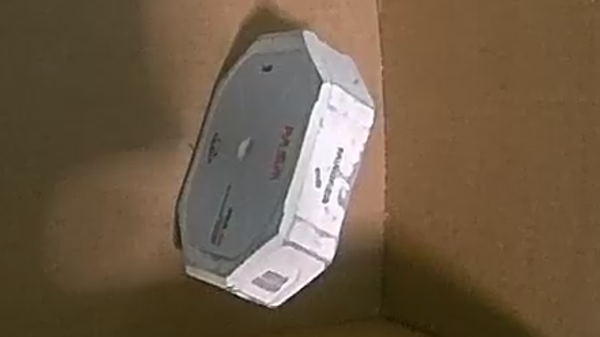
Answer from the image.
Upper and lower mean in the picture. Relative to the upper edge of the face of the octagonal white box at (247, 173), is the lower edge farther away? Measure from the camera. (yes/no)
no

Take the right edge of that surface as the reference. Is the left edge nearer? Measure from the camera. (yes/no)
no

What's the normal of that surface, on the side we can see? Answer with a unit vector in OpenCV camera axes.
x=-0.73, y=-0.34, z=-0.60

